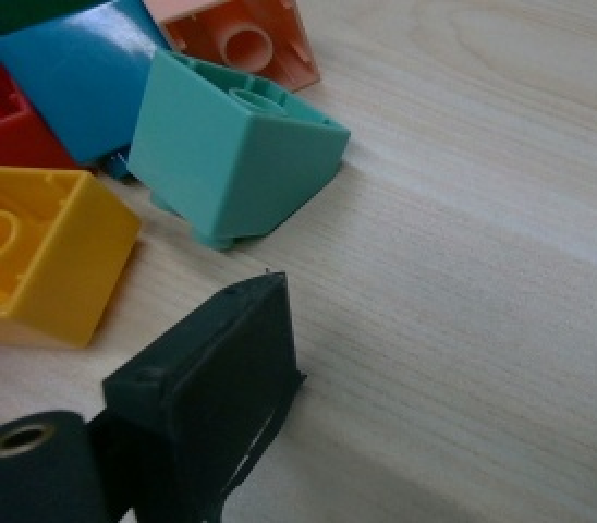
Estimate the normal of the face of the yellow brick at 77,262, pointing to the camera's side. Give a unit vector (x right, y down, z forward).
[0.93, 0.10, -0.35]
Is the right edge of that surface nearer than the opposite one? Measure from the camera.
No.
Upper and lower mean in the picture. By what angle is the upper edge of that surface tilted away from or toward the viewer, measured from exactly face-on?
Toward by 9°.
